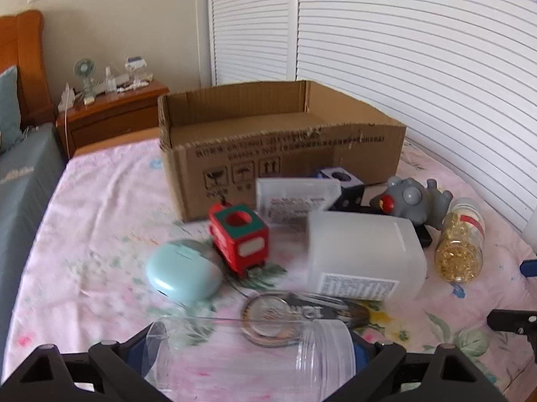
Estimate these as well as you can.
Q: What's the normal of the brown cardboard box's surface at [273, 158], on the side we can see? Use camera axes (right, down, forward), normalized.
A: [0.36, 0.53, -0.77]
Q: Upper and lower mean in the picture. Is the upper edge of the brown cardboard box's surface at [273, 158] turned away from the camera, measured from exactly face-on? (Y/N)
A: N
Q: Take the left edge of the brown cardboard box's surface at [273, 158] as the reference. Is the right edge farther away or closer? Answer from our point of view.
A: farther away
